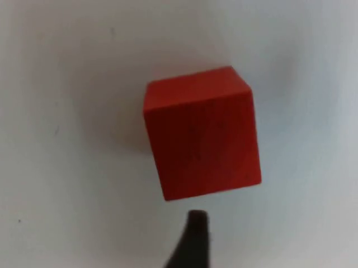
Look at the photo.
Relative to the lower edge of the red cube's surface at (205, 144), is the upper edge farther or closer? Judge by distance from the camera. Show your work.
Normal (right, down, forward): (0.02, 0.35, -0.94)
Result: Closer.
